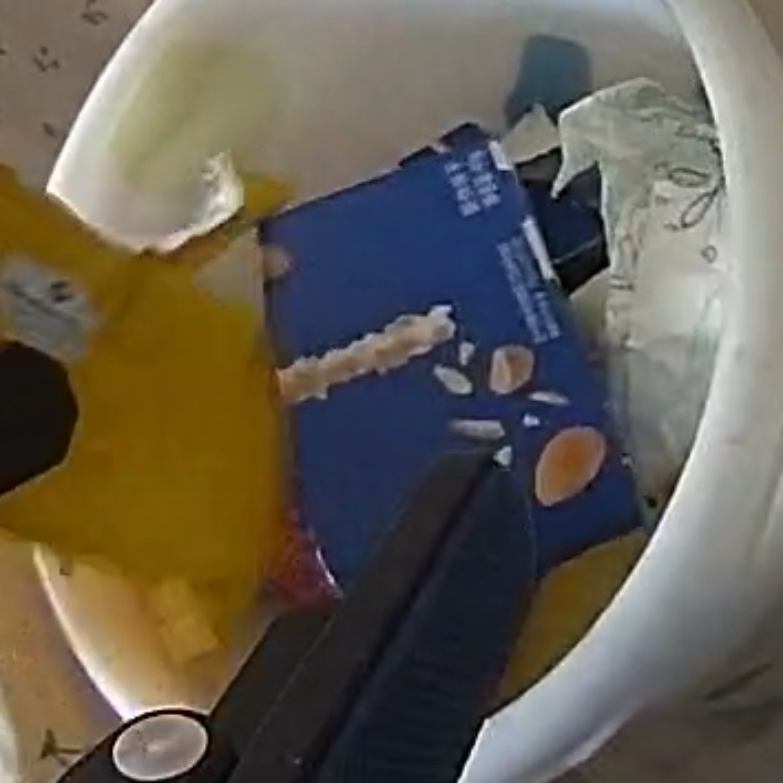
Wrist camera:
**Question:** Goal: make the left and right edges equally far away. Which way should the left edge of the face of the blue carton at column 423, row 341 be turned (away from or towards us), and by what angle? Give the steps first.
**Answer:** Normal (right, down, forward): x=-0.25, y=-0.50, z=-0.83
Result: Turn it 16° towards us.

